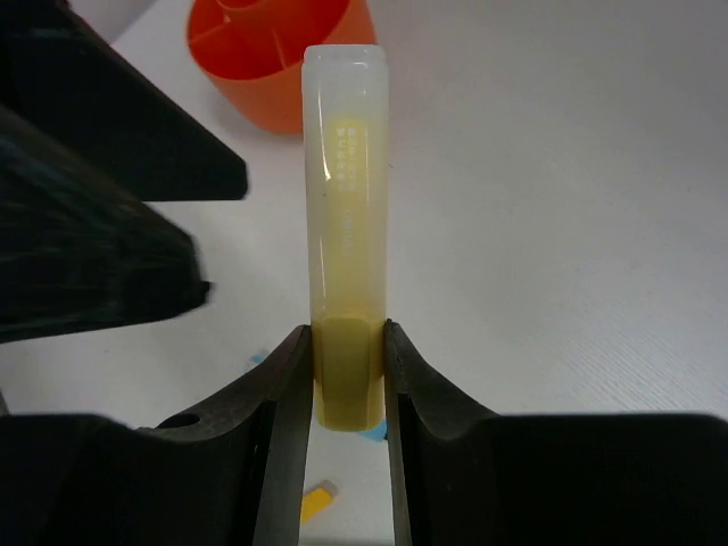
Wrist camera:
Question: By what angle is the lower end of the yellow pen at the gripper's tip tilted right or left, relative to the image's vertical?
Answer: Right by 1°.

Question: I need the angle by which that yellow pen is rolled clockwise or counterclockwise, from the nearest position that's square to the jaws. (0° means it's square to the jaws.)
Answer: 0°.

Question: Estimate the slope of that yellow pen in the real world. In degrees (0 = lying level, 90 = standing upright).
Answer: 24°.

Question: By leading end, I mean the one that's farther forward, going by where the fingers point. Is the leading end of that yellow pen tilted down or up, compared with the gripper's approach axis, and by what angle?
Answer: Up by 48°.

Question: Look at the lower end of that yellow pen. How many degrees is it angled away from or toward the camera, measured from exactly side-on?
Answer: Away by 5°.

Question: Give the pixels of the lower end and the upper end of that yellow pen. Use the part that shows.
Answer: column 349, row 430 and column 342, row 44

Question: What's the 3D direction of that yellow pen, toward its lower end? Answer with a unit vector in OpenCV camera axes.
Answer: (0.01, 0.99, 0.14)

